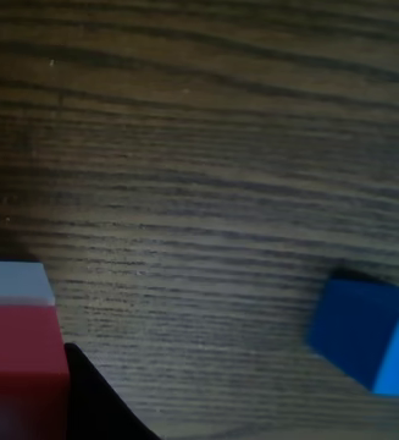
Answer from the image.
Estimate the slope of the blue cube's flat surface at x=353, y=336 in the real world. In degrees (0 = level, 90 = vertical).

89°

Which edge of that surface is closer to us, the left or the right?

right

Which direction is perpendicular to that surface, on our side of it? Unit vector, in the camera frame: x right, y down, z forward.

x=-0.86, y=-0.13, z=-0.49

